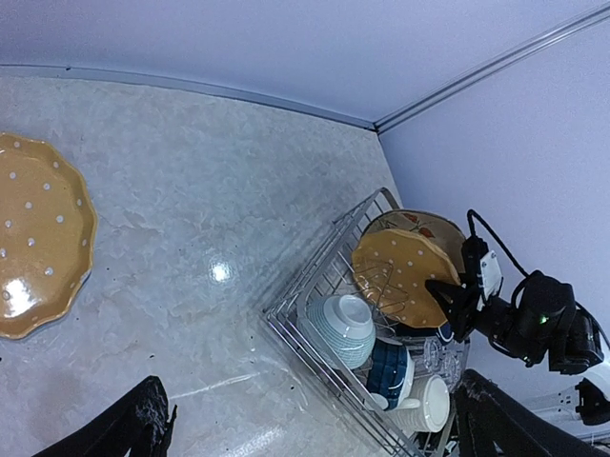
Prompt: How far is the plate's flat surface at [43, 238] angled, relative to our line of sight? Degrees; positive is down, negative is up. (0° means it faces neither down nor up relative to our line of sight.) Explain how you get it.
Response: Normal (right, down, forward): (0.69, -0.27, -0.67)
Result: -14

